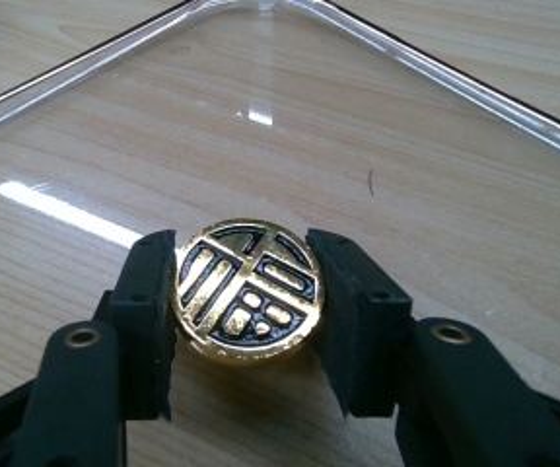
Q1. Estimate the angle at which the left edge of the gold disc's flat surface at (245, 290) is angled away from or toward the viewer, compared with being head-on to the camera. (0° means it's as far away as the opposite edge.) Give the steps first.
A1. Normal (right, down, forward): (0.09, -0.55, -0.83)
Result: toward by 2 degrees

